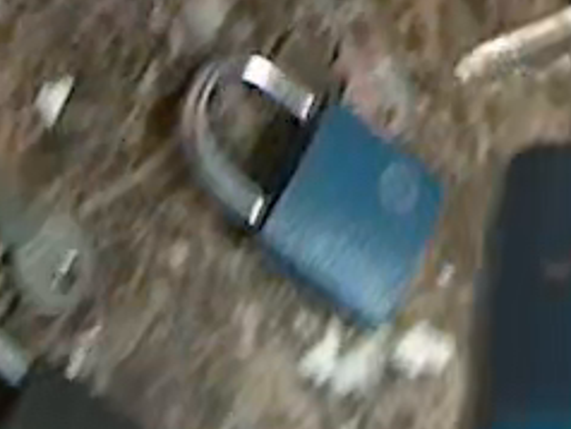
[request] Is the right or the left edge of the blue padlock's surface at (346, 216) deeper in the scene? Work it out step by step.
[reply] Normal (right, down, forward): x=0.43, y=-0.20, z=-0.88
Result: right
